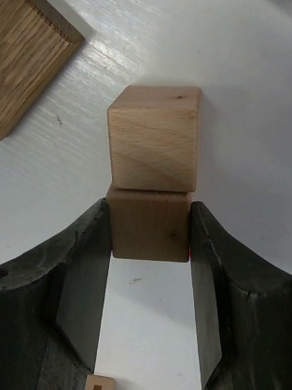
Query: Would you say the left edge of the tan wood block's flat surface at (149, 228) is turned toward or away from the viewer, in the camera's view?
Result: Away.
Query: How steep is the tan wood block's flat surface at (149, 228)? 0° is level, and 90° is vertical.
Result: 1°.
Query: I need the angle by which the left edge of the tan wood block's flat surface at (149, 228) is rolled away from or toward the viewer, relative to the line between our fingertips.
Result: Away by 7°.
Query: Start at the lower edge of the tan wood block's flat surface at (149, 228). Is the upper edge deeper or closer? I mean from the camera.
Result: Closer.
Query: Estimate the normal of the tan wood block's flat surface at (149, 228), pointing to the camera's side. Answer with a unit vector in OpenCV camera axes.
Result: x=-0.18, y=0.49, z=-0.85
